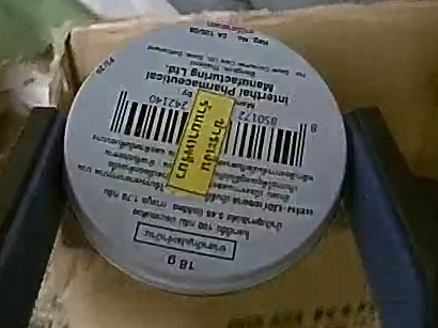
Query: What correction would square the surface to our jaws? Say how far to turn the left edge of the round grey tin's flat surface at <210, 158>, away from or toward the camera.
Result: turn it away from the camera by 3 degrees
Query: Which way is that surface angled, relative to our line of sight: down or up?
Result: up
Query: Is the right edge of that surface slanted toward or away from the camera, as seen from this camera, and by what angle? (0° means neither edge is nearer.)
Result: away from the camera by 5 degrees
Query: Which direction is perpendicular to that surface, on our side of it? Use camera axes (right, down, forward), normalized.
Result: [0.09, -0.31, -0.95]
